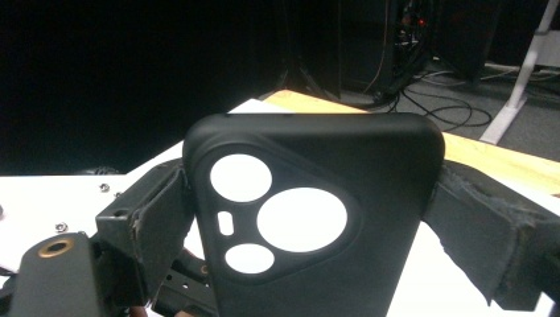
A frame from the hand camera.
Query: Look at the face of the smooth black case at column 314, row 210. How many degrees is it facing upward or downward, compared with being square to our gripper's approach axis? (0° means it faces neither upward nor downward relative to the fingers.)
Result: Downward by 6 deg.
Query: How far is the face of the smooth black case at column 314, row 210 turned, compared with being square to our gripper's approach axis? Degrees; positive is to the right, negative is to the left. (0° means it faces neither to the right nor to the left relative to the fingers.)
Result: 1
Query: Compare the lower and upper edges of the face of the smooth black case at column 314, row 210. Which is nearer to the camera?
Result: The upper edge.
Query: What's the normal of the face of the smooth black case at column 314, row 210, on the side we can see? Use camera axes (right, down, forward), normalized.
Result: [0.02, 0.41, -0.91]
